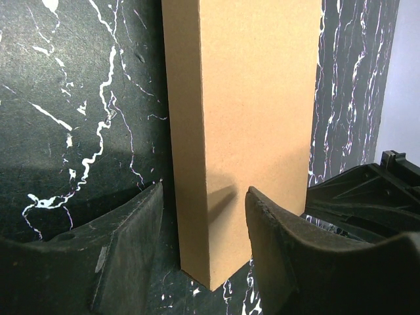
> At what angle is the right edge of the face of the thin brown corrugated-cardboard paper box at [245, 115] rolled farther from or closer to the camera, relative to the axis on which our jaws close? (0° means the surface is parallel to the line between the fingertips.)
Farther by 46°.
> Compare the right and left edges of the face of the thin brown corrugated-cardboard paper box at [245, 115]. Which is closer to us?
Left.
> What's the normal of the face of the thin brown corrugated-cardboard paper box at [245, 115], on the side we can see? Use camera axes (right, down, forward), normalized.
[0.72, 0.17, -0.67]
